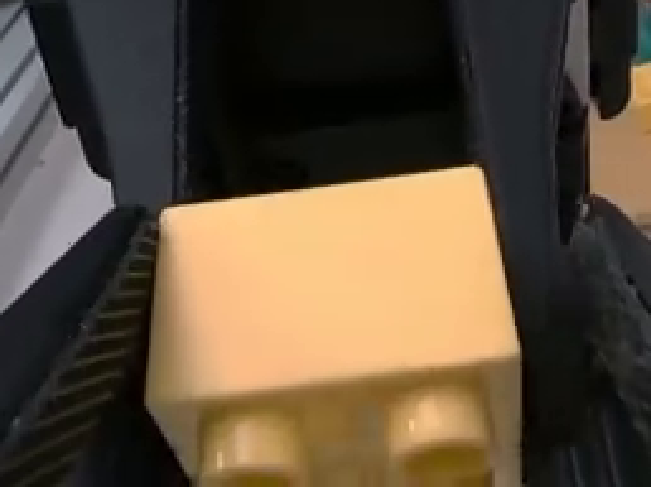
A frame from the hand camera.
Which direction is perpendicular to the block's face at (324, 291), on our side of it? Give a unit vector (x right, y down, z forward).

[-0.08, -0.46, -0.89]

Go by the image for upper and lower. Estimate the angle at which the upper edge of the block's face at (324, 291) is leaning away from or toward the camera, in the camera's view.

away from the camera by 25 degrees

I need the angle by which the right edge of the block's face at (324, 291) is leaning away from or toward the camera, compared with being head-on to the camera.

toward the camera by 5 degrees

